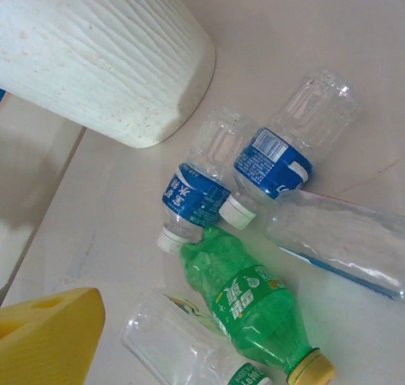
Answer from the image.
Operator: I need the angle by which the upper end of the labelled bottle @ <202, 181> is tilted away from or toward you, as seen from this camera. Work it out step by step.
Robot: Ends: upper <232, 110>; lower <171, 253>
Axis, lower to upper (right, down, forward): [0.39, -0.91, -0.13]
Result: Toward by 6°.
